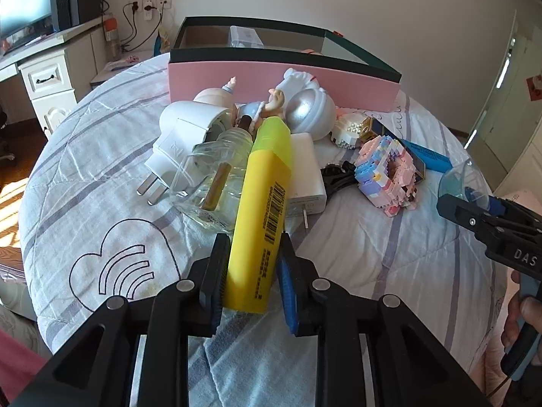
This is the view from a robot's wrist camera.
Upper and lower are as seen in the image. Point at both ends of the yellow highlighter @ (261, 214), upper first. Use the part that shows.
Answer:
(276, 114) and (243, 312)
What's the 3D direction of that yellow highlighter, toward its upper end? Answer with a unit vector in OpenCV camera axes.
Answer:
[0.13, -0.92, 0.37]
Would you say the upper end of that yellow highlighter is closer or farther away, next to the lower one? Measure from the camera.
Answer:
Farther away.
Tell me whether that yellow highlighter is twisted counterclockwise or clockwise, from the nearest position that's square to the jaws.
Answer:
CW.
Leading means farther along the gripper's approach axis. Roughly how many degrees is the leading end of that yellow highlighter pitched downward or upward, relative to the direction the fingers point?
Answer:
Up by 48 degrees.
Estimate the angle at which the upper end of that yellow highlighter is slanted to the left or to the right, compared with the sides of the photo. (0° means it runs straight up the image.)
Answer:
Right by 9 degrees.
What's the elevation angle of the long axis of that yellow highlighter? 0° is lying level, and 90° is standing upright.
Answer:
17 degrees.
